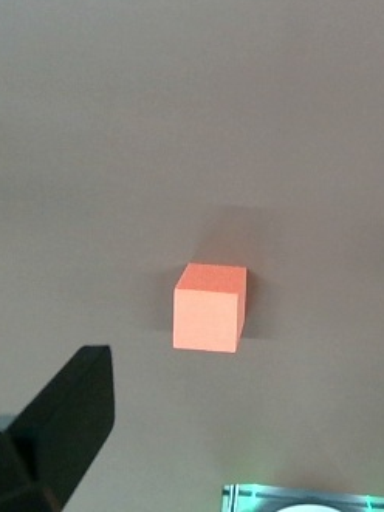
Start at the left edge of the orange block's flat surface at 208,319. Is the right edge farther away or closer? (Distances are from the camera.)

Closer

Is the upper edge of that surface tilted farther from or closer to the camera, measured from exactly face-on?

Closer

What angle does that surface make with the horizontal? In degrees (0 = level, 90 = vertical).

3 deg

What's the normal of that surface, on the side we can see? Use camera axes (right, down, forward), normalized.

x=-0.19, y=0.37, z=-0.91

